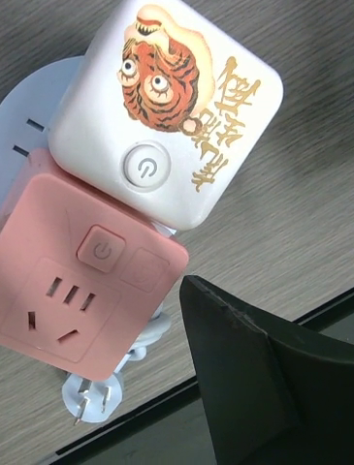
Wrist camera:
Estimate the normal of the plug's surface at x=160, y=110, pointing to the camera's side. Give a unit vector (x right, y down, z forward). [0.33, 0.32, -0.89]
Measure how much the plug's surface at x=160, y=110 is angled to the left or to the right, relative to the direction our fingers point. right by 7 degrees
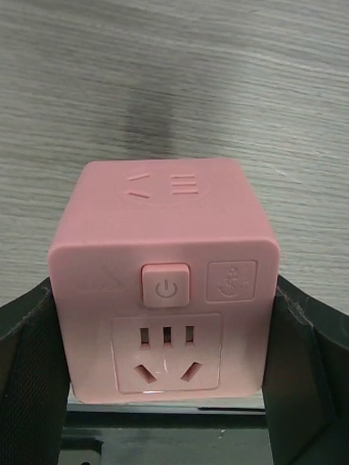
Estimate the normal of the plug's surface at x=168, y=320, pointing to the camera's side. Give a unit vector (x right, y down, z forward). [0.05, 0.45, -0.89]
